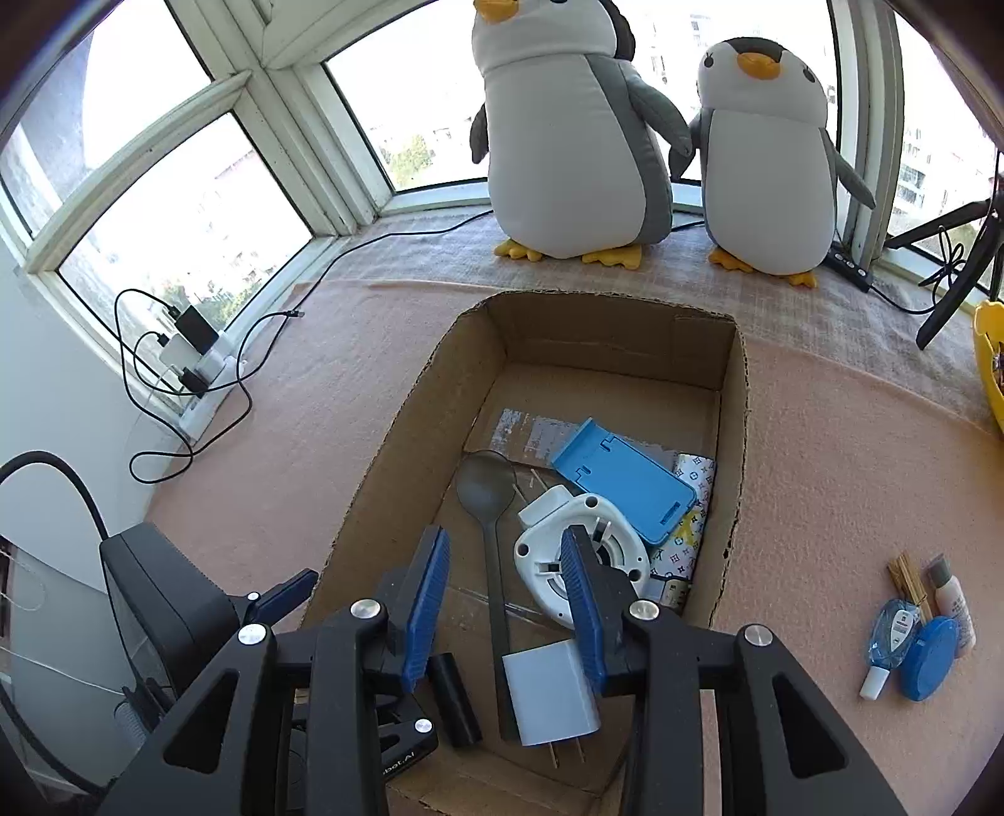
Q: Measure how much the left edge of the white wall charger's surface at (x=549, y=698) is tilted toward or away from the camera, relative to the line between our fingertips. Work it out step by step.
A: Normal (right, down, forward): [-0.30, -0.58, -0.76]
Line between the fingertips: [1.00, 0.00, 0.00]
Result: Away by 18°
